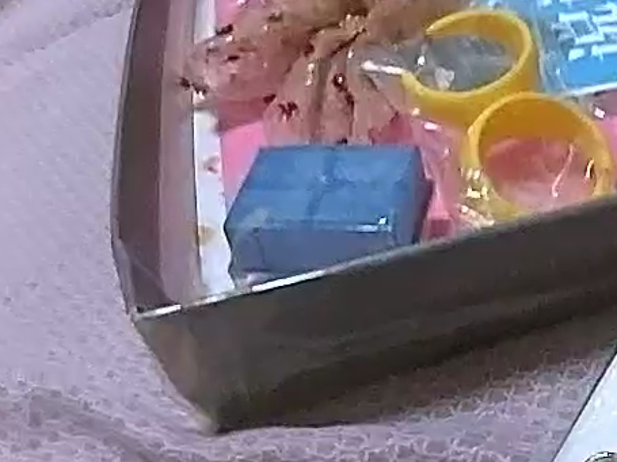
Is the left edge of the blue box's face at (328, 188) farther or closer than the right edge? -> farther
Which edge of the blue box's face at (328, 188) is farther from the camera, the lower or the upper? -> upper
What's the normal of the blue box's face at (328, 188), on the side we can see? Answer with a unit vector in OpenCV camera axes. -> [-0.25, -0.69, -0.68]
